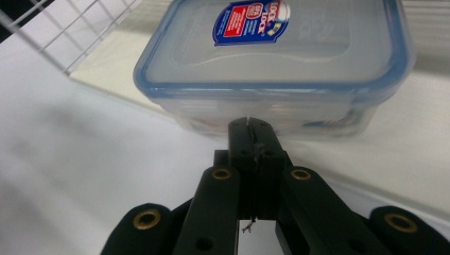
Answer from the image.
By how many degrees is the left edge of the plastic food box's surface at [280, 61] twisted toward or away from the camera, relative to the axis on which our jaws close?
Away from the camera by 17°.

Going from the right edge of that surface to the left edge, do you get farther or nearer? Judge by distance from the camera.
Farther.

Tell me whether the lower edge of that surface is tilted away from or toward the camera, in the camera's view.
Toward the camera.

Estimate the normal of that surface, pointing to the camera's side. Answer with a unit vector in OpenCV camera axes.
x=-0.28, y=-0.53, z=-0.80

